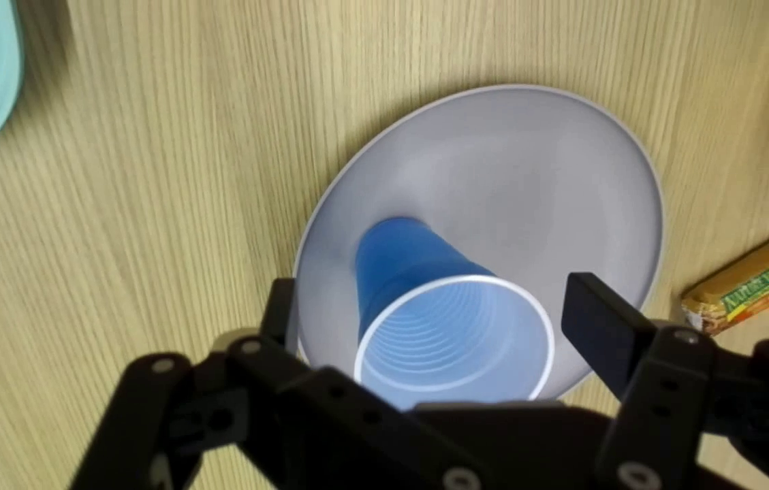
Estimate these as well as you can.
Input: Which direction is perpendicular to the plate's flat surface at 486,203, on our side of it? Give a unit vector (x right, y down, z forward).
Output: (0.27, 0.41, -0.87)
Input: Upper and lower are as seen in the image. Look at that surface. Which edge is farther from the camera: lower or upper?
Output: lower
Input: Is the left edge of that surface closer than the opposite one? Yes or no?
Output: yes
